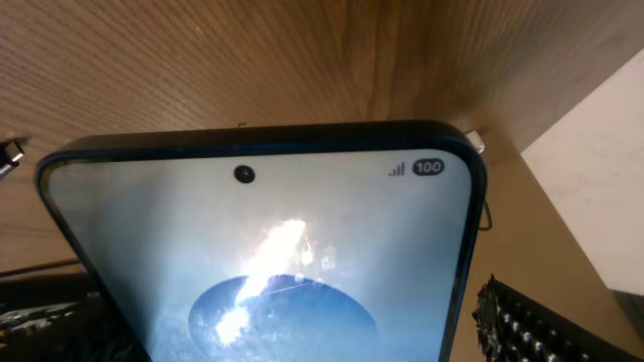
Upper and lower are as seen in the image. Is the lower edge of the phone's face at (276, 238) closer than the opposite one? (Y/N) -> N
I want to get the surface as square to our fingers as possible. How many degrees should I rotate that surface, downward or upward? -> turn it 2 deg up
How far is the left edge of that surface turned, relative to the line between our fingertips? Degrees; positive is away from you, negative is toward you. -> 0
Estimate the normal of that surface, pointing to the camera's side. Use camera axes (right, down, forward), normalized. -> (-0.02, 0.48, -0.88)
